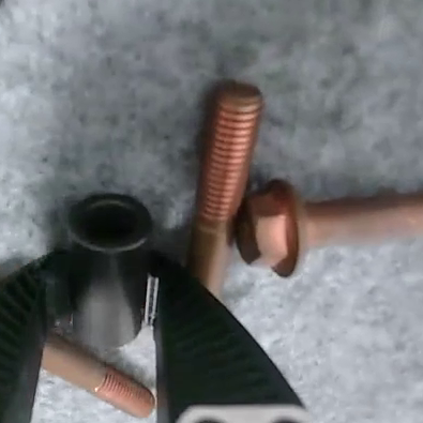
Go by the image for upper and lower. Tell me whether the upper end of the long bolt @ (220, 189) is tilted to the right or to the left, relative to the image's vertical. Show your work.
Ends: upper (240, 82); lower (201, 294)
Result: To the right
